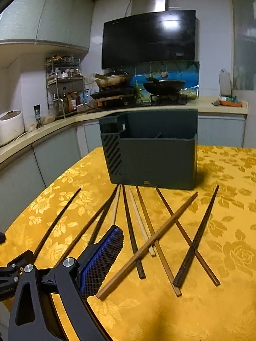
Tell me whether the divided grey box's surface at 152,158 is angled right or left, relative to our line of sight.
Left
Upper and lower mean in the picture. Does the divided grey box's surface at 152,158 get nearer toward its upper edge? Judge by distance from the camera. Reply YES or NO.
YES
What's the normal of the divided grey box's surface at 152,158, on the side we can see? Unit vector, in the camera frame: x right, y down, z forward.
x=-0.44, y=0.48, z=-0.76
